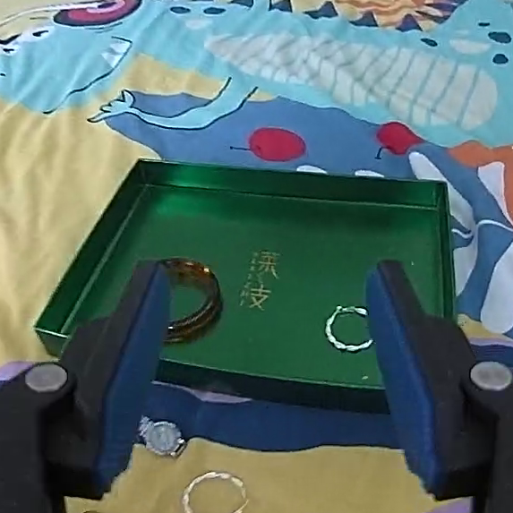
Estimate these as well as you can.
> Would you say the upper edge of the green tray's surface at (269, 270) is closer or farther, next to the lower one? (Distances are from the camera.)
farther
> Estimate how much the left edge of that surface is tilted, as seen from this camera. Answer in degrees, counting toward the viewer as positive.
-4
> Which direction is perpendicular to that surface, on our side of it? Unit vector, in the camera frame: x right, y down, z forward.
(-0.07, -0.69, -0.72)
